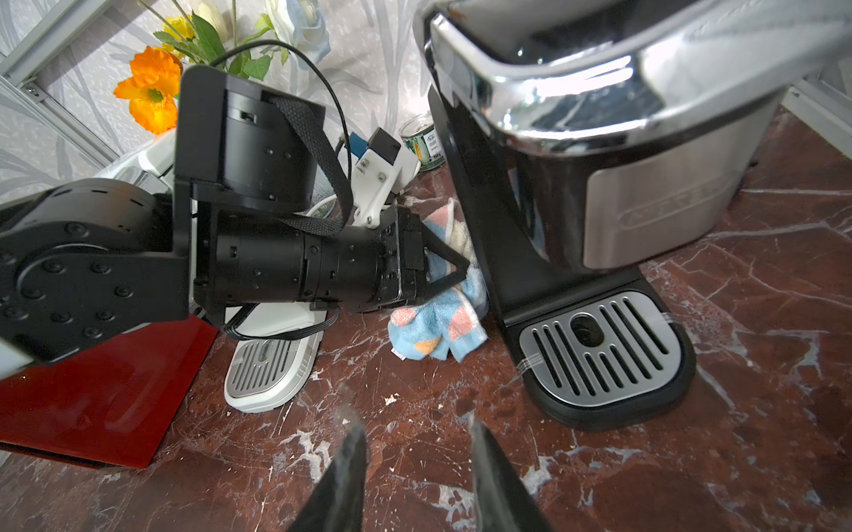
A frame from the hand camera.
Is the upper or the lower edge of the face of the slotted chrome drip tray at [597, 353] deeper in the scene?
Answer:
Upper.
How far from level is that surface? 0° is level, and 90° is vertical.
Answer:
4 degrees.
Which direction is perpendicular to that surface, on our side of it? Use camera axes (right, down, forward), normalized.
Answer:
[-0.31, -0.61, -0.73]
